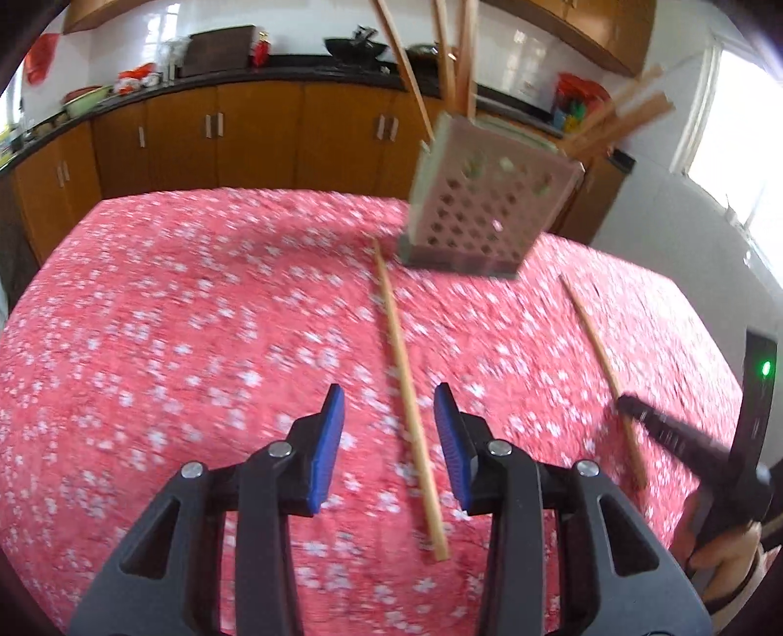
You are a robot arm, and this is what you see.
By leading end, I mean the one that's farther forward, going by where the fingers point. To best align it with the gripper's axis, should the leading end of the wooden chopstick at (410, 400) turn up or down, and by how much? turn it down by 33°
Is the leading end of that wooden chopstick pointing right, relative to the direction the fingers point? no
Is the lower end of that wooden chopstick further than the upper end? no
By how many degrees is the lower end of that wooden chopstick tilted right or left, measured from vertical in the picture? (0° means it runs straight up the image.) right by 12°
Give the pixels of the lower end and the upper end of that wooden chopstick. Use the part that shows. (443, 560) and (375, 238)
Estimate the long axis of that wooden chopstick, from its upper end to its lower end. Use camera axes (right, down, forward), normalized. [0.15, 0.74, -0.66]
